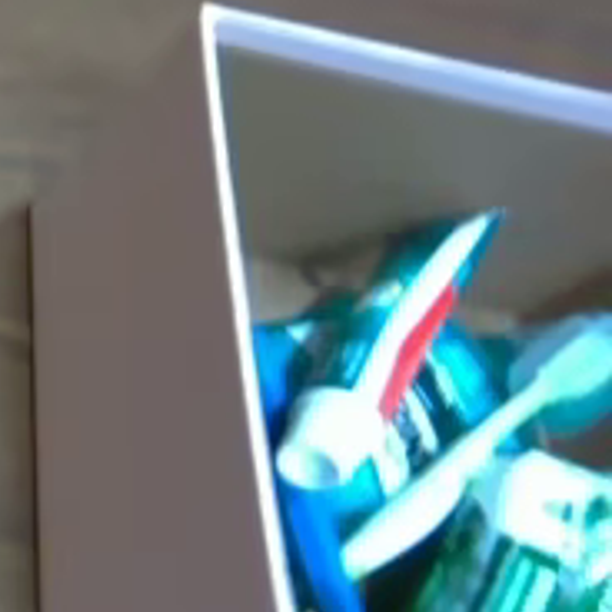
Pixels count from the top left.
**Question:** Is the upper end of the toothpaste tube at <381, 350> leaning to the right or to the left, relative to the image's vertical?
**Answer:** Right

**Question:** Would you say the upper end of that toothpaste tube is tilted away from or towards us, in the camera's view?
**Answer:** Away

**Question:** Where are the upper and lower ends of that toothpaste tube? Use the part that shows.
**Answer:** <467, 204> and <300, 486>

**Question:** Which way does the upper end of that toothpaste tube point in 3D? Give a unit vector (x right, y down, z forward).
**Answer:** (0.29, -0.51, 0.81)

